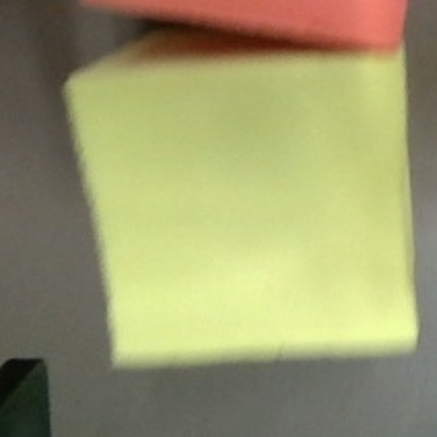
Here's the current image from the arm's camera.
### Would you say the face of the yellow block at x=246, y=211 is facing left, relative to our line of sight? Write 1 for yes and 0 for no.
1

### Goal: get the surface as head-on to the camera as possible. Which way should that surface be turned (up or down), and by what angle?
Turn it 23 deg up.

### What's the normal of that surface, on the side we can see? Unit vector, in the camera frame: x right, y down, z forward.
x=-0.19, y=0.39, z=-0.90

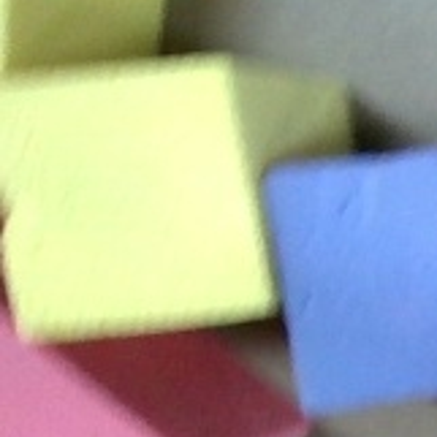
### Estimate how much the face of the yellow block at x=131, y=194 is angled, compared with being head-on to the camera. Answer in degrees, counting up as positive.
0

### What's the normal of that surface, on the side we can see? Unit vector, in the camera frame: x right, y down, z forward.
x=-0.47, y=0.02, z=-0.88

